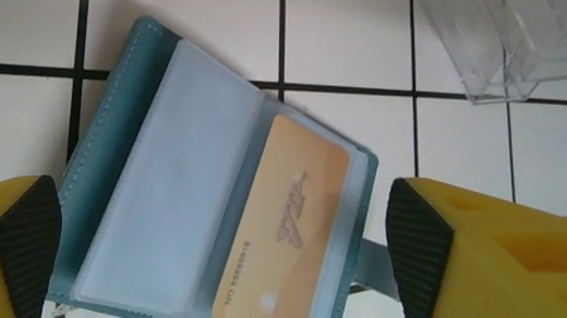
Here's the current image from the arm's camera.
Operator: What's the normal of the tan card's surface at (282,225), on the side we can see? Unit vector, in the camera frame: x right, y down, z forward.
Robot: (0.66, 0.10, -0.75)
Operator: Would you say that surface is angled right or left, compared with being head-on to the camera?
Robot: Right.
